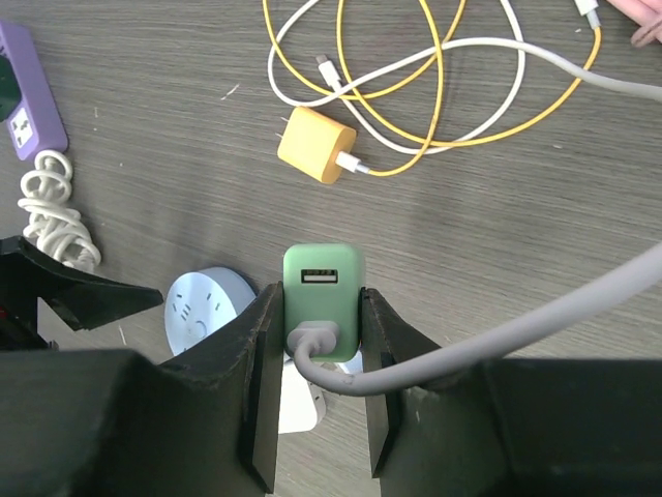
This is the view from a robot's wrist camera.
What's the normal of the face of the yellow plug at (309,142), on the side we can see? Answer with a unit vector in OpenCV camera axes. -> x=-0.46, y=0.12, z=-0.88
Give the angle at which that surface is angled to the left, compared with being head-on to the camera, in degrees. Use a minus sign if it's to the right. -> 30
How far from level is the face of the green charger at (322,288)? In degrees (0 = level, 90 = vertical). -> 24 degrees
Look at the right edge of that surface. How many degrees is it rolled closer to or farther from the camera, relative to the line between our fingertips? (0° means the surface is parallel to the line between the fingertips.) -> closer by 6 degrees
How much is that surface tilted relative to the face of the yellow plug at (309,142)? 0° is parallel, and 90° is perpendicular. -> 24 degrees
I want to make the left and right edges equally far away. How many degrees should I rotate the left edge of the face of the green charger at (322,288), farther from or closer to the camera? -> turn it closer to the camera by 7 degrees
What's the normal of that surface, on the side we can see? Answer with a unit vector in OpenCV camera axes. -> x=-0.10, y=-0.06, z=-0.99
